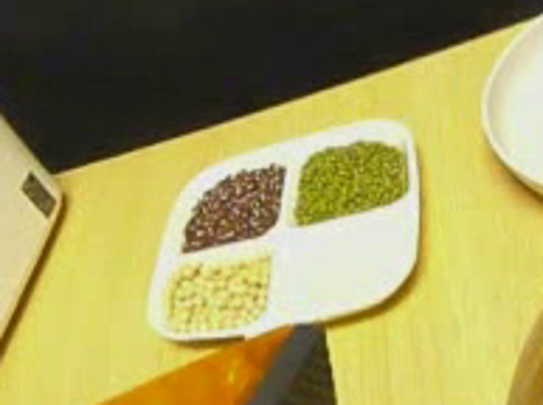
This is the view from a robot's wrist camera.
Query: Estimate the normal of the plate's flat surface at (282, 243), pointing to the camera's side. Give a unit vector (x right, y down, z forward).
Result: x=-0.47, y=-0.68, z=-0.57
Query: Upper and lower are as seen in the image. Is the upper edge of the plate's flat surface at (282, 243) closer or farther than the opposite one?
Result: farther
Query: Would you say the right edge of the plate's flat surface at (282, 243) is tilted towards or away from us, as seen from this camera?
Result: towards
